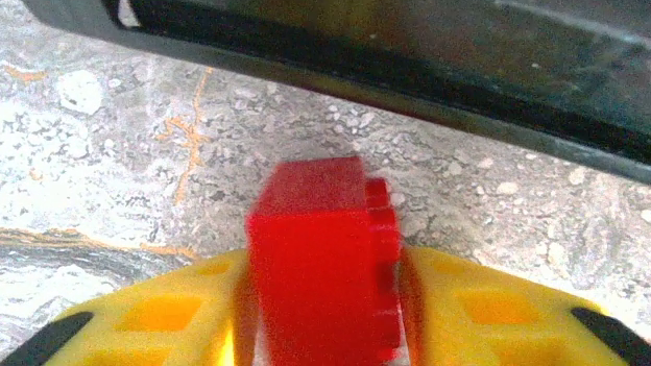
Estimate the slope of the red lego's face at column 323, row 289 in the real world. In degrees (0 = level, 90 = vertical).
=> 4 degrees
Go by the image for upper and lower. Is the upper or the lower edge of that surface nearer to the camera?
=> upper
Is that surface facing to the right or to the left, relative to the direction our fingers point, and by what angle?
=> 3 degrees left
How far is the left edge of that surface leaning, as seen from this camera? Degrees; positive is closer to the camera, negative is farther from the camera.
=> -5
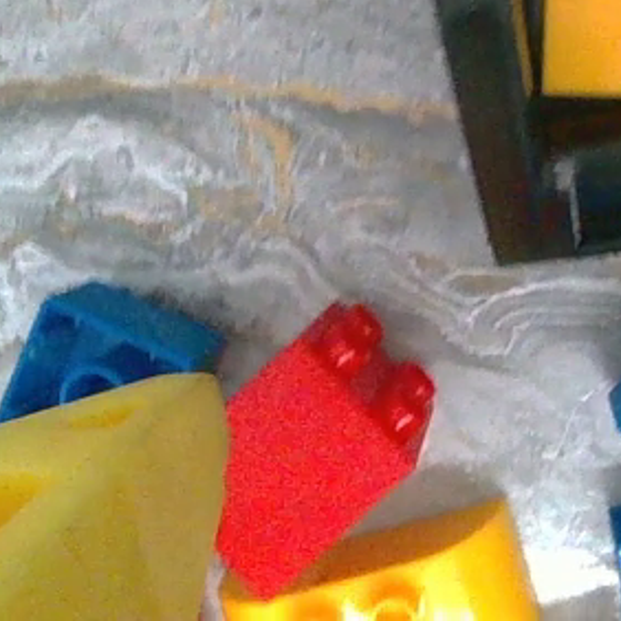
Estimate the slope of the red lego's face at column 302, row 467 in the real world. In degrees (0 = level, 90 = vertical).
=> 0 degrees
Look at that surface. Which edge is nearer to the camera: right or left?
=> right
